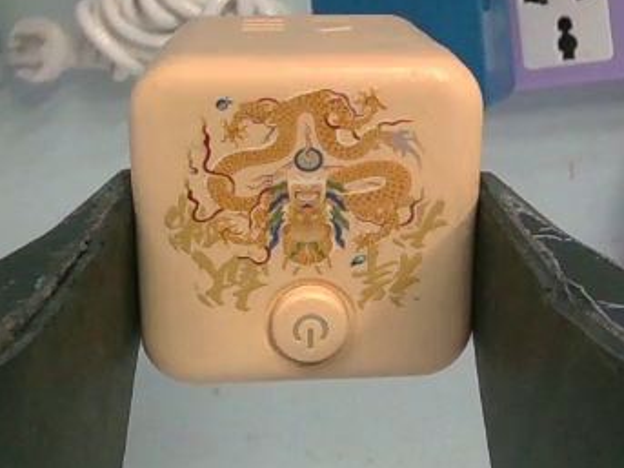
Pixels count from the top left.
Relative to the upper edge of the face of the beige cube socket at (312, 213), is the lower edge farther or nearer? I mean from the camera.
Farther

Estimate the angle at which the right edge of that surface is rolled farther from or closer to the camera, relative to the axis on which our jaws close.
Farther from the camera by 4 degrees

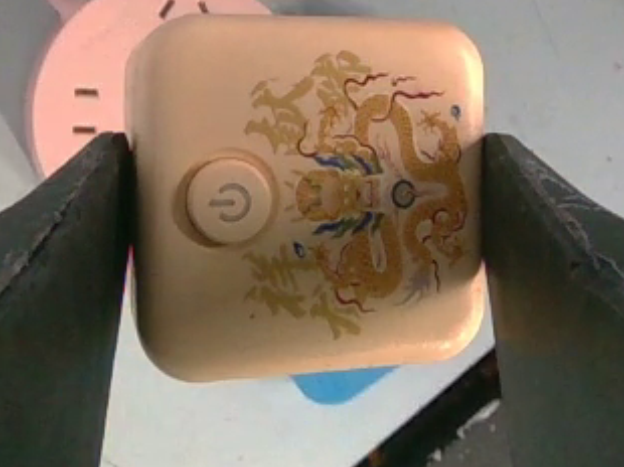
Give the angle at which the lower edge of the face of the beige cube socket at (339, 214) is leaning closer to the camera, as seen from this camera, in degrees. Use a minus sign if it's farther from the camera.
-7

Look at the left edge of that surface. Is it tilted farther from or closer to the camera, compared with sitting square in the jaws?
Closer to the camera

